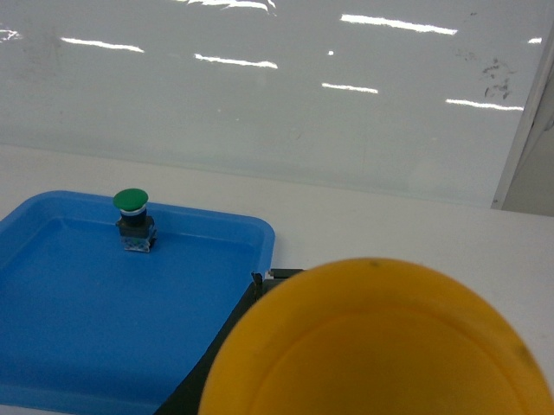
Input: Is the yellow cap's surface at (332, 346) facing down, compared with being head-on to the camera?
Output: no
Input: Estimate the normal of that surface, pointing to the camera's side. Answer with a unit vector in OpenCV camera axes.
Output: [-0.10, -0.64, -0.76]
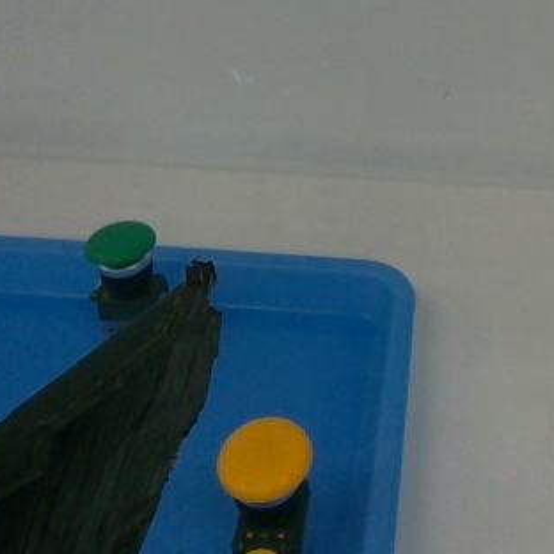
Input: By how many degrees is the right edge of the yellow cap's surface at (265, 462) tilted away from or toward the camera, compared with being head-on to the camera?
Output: toward the camera by 7 degrees
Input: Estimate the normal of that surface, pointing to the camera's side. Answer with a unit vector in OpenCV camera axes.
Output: [-0.09, -0.70, -0.71]
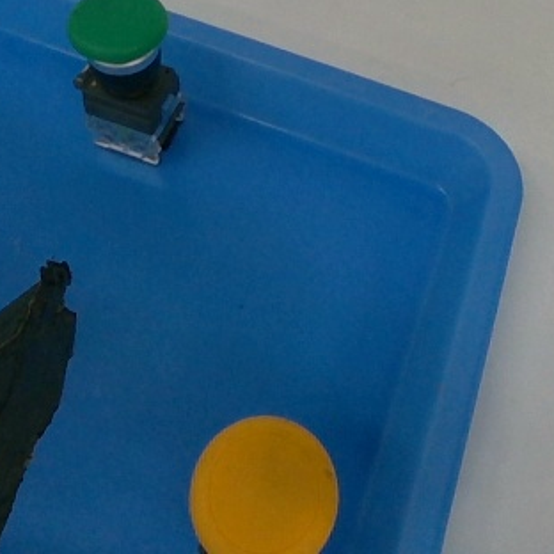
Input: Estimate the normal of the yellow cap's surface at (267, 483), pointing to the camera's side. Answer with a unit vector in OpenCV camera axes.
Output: [0.05, -0.37, -0.93]
